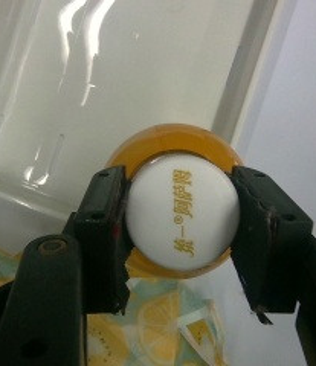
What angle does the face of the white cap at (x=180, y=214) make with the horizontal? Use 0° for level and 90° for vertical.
2°

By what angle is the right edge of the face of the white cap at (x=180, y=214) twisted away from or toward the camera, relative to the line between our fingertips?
Toward the camera by 3°

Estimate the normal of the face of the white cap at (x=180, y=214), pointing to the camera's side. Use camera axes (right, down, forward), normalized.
[-0.02, 0.00, -1.00]

